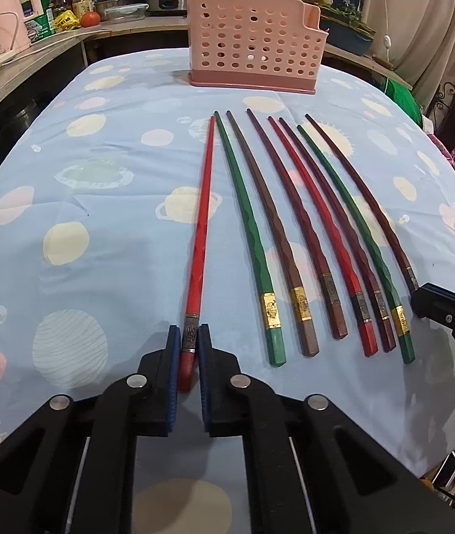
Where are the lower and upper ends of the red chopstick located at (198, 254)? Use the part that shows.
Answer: (183, 392) and (212, 116)
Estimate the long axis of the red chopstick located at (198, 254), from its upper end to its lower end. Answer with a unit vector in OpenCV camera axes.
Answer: (-0.04, 0.88, -0.47)
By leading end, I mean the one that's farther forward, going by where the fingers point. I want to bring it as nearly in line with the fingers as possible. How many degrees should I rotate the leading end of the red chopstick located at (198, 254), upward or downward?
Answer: Turn it down by 47 deg.
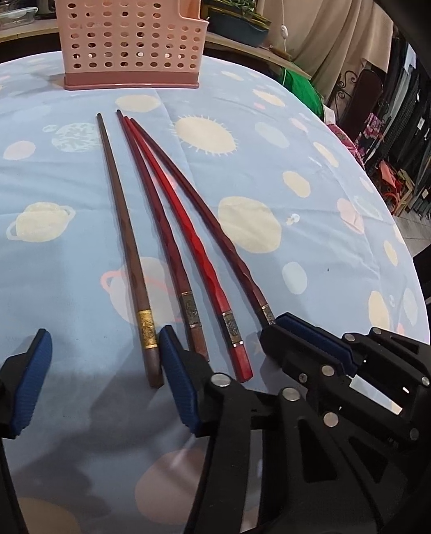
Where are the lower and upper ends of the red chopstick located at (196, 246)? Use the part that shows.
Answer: (246, 380) and (127, 121)
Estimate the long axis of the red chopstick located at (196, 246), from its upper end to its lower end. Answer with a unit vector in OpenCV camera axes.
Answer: (0.40, 0.86, -0.32)
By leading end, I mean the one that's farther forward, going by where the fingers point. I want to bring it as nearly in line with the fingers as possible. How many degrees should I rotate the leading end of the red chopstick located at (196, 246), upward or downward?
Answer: Turn it down by 46 deg.
